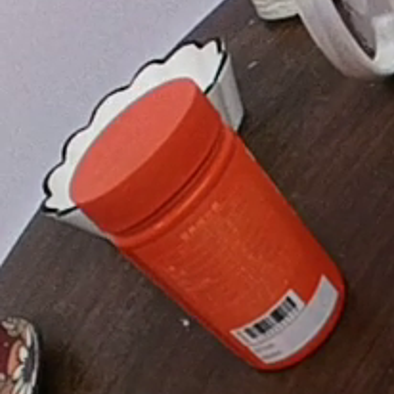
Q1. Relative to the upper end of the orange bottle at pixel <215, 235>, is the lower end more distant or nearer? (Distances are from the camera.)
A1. more distant

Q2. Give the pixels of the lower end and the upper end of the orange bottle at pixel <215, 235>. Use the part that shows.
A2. <315, 348> and <117, 117>

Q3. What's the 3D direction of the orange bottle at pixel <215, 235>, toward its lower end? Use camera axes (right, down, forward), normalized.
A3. (0.59, 0.68, 0.44)

